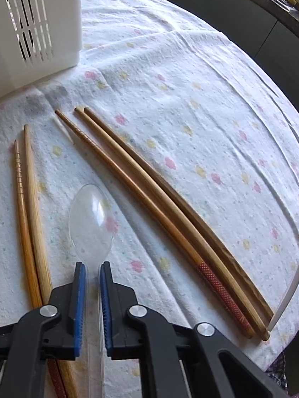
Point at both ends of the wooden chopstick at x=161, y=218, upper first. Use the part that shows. x=55, y=110 and x=252, y=336
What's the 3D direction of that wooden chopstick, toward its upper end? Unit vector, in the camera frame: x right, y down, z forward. x=-0.68, y=-0.74, z=0.03
